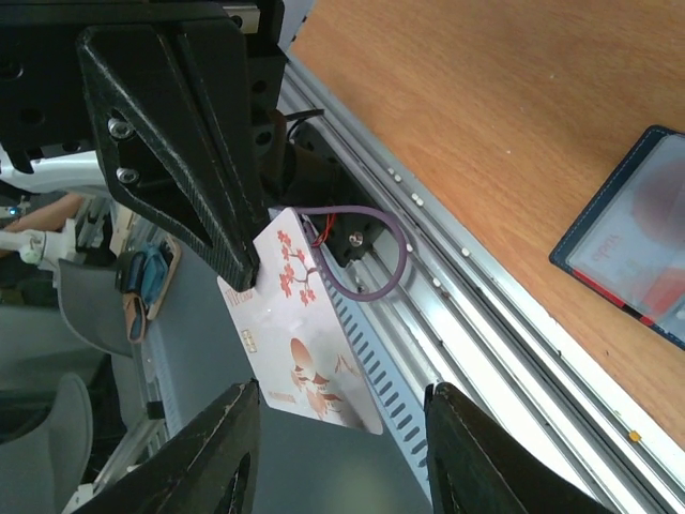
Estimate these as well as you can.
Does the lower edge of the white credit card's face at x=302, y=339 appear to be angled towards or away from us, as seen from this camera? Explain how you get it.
Normal (right, down, forward): x=-0.79, y=0.31, z=-0.52
Result: away
